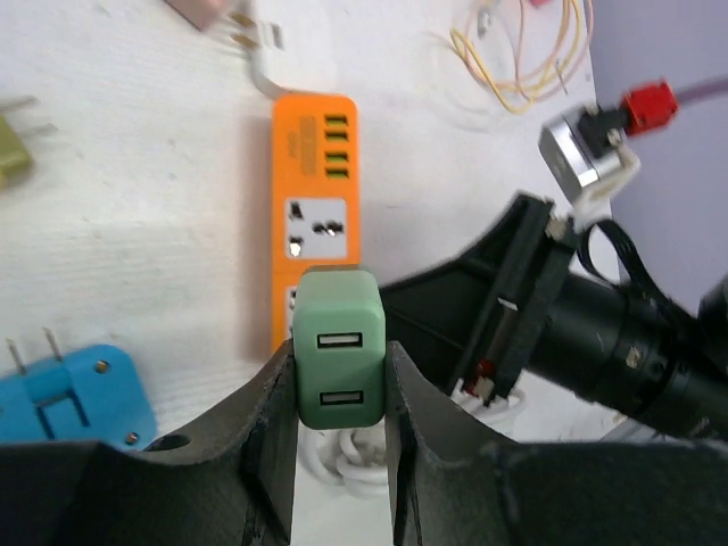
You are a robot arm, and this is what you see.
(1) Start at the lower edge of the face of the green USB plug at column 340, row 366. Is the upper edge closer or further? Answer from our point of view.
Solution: closer
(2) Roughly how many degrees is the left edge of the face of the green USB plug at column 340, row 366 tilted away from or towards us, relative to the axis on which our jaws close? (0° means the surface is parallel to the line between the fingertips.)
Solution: 5 deg towards
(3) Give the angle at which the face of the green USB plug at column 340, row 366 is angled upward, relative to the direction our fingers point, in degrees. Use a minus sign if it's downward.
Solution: 35
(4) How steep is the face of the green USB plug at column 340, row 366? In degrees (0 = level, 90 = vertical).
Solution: 38 deg
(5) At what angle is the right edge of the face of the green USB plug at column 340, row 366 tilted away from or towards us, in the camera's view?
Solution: 2 deg away
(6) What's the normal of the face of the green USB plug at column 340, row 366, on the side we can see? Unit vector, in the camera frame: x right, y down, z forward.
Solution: [0.08, 0.23, -0.97]
